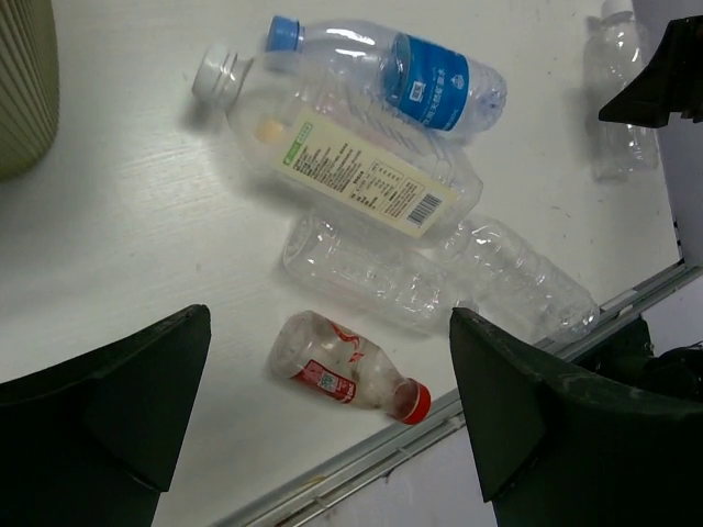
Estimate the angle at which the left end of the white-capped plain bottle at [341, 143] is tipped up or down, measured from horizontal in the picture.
31 degrees up
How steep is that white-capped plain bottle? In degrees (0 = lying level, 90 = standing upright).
4 degrees
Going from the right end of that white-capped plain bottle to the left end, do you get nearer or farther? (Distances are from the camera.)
Nearer
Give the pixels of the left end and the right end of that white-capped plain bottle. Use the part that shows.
[202, 62] and [467, 218]
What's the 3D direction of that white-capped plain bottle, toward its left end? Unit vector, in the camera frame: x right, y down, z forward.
(-0.85, -0.42, -0.33)
